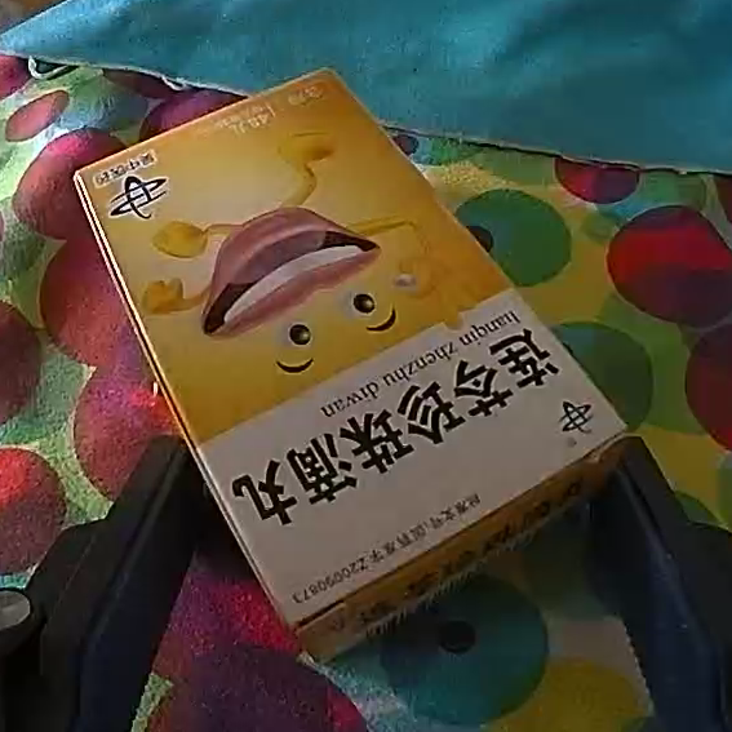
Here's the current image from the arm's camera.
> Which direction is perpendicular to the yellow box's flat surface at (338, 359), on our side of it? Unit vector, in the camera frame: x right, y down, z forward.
[-0.03, -0.47, -0.88]
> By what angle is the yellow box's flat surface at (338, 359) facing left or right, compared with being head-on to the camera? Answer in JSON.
{"direction": "left", "degrees": 4}
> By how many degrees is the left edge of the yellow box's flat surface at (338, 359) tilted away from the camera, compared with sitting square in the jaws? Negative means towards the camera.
0
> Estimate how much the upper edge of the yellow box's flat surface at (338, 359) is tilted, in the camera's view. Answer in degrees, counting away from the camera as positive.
28
